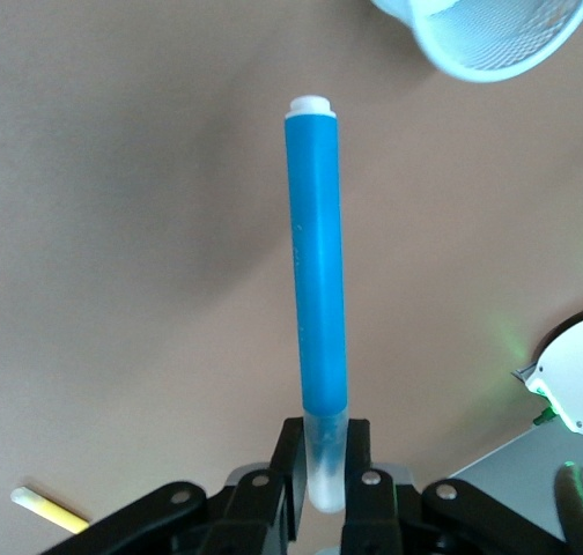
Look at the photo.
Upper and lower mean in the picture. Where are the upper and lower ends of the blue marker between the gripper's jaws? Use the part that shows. (308,96) and (331,512)
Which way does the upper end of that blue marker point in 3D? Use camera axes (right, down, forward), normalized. [-0.07, -0.97, -0.23]
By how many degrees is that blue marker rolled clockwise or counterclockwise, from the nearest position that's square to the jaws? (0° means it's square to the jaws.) 1 degree counterclockwise
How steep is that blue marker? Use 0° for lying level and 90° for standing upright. 29 degrees
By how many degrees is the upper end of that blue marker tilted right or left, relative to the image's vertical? 3 degrees left
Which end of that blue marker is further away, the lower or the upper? lower
